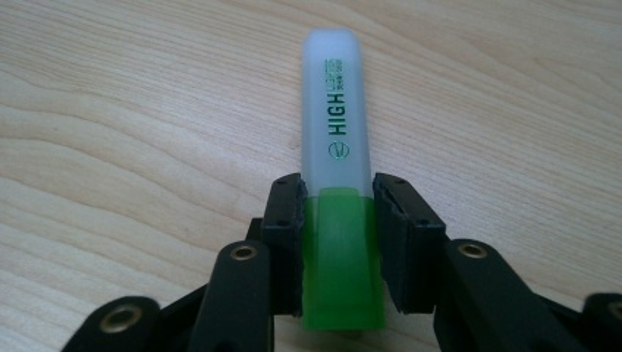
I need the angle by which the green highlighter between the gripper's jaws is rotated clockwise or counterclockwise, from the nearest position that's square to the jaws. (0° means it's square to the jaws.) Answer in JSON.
{"direction": "none", "degrees": 0}
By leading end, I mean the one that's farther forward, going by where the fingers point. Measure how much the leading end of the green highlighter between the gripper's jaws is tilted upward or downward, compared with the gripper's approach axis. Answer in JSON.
{"direction": "up", "degrees": 49}
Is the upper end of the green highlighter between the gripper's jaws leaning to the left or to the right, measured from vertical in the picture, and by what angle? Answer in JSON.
{"direction": "left", "degrees": 2}
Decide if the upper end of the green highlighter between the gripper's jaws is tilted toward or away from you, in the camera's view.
away
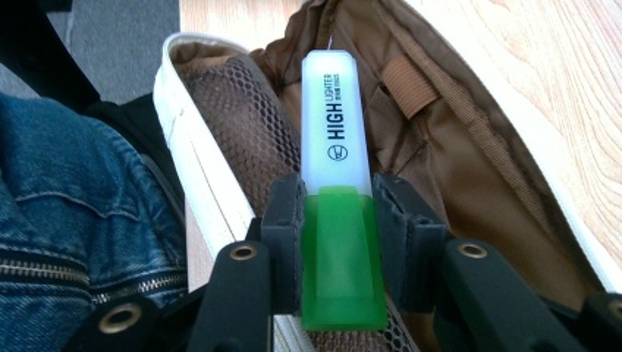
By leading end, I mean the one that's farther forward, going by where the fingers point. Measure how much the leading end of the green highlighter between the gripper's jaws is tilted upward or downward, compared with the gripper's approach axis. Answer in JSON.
{"direction": "up", "degrees": 40}
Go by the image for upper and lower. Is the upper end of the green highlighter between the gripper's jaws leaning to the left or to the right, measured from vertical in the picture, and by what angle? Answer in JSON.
{"direction": "left", "degrees": 1}
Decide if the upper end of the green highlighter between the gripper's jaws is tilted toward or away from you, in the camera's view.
away
